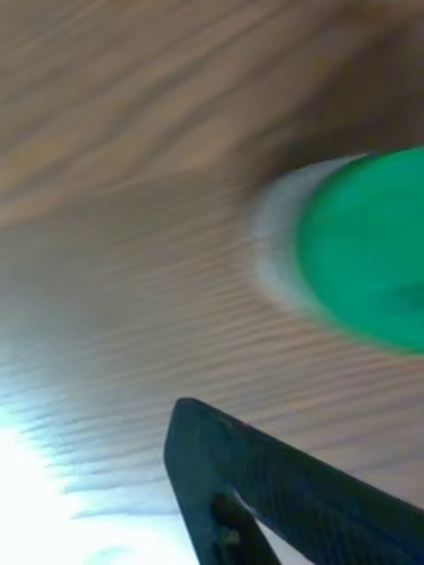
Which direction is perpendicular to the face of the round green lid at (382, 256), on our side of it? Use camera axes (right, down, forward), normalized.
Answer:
[-0.10, 0.15, -0.98]
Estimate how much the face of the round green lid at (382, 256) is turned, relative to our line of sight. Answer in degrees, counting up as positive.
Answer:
-6
